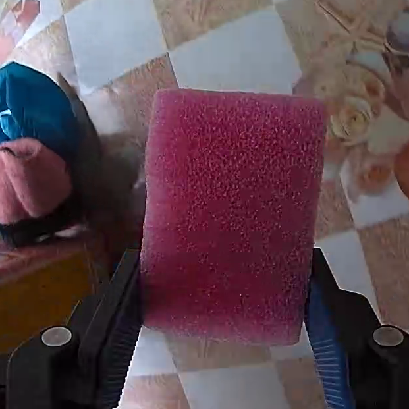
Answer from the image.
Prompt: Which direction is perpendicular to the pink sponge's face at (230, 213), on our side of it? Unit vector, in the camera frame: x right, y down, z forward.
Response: [-0.15, 0.13, -0.98]

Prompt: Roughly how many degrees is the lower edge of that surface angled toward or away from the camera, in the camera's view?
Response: 9 degrees away from the camera

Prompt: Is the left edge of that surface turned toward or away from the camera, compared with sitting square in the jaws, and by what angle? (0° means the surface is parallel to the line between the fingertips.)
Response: 6 degrees away from the camera

